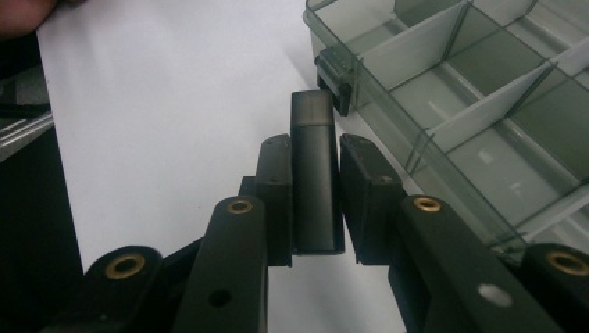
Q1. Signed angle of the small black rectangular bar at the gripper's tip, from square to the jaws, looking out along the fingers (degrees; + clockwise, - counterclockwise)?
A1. -3

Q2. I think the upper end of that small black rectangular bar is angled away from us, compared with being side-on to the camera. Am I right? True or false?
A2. true

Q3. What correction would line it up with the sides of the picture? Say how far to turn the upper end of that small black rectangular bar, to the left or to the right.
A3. turn it 4 deg right

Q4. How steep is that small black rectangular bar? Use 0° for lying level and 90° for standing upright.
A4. 3 deg

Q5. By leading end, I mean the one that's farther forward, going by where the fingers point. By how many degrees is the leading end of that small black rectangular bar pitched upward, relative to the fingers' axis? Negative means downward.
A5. 51

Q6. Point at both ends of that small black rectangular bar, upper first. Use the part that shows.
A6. (310, 91) and (321, 253)

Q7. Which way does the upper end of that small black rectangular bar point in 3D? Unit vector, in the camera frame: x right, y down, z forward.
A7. [-0.04, -0.93, 0.35]

